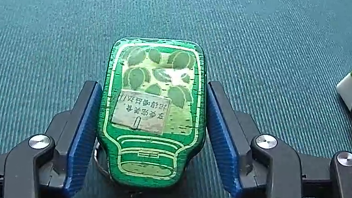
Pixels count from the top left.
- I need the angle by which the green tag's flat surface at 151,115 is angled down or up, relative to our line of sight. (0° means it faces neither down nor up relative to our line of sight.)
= Up by 17°
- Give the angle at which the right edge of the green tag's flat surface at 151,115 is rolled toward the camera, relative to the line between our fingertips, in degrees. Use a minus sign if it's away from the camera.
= 1
